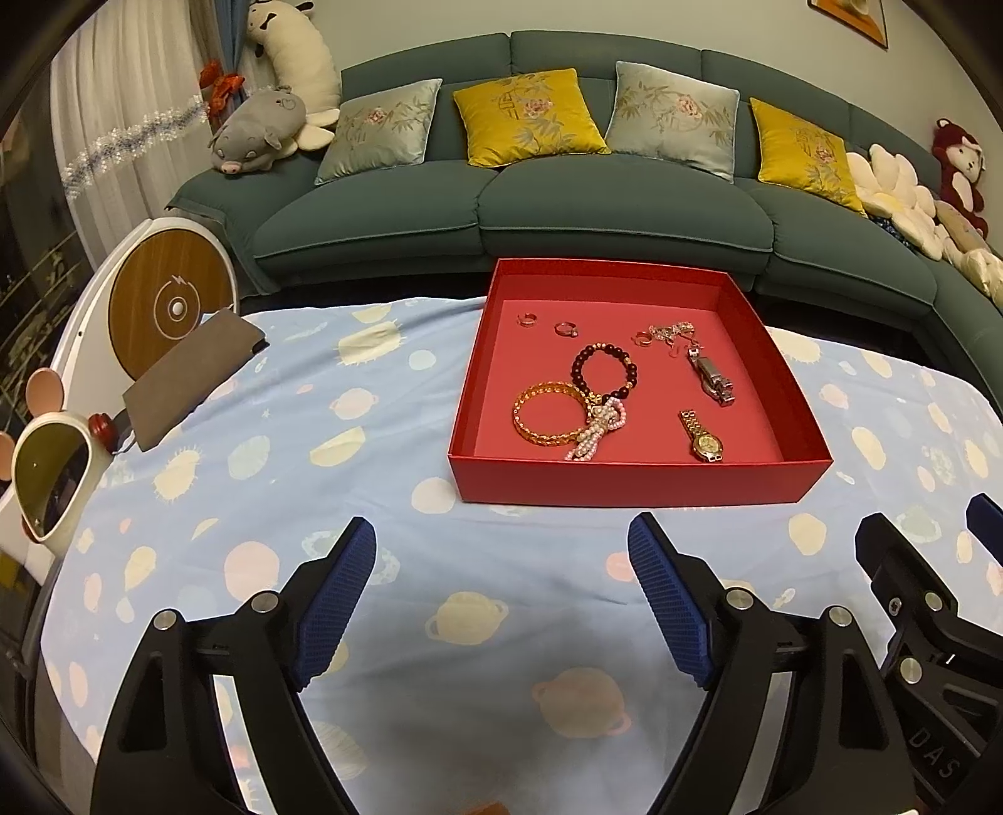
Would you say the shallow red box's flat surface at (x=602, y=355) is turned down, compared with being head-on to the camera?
nope

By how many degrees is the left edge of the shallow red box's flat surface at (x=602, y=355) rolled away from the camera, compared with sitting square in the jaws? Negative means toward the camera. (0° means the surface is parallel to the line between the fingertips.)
5

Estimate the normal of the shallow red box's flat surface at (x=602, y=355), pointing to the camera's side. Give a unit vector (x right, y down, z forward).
(-0.08, -0.68, -0.73)

